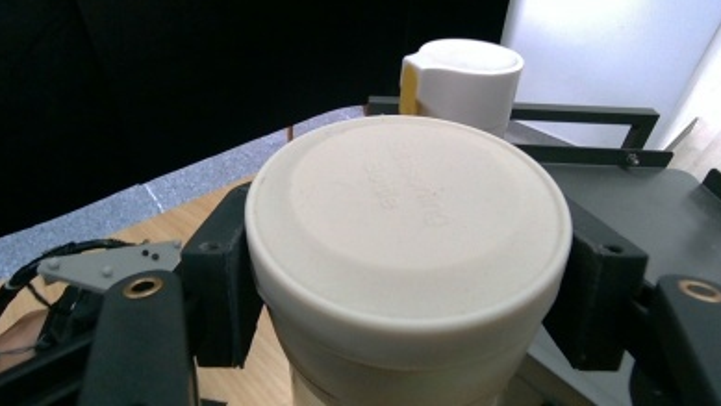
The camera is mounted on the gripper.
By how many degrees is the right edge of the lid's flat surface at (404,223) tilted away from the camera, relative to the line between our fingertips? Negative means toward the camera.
0
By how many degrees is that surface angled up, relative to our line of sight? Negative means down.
44
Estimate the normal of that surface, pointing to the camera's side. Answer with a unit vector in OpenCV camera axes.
[0.01, -0.72, -0.69]
